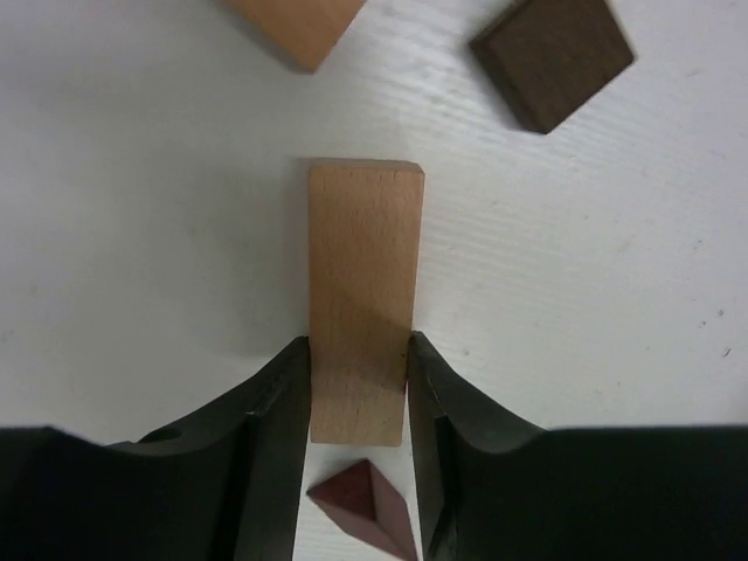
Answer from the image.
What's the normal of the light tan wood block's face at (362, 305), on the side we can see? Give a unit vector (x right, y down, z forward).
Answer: [0.02, 0.39, -0.92]
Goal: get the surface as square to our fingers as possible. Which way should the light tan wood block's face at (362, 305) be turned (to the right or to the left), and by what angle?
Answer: turn it 2° left
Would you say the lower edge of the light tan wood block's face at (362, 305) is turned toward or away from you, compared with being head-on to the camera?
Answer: away
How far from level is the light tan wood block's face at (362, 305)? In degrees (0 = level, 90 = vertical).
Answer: 5°
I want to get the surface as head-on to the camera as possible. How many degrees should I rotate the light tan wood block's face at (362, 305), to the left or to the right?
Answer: 0°
